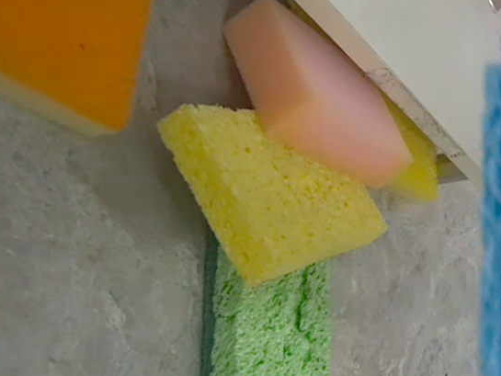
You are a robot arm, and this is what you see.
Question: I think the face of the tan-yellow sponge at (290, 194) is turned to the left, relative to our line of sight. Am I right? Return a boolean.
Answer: false

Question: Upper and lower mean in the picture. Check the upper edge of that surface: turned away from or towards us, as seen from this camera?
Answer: away from us

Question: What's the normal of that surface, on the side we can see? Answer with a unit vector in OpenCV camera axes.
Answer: x=0.69, y=-0.51, z=-0.50

